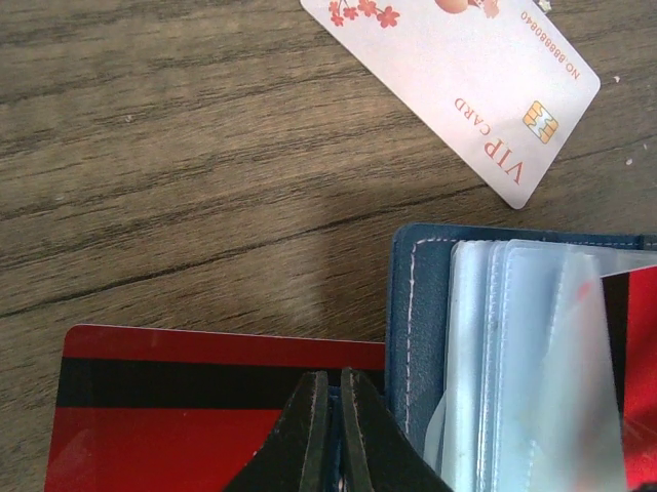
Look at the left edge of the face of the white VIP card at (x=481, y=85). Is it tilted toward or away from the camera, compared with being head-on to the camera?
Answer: Toward
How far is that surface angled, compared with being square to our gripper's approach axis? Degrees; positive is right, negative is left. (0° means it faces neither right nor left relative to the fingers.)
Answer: 18
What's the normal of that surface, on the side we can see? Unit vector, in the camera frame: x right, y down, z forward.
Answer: [0.27, 0.00, -0.96]
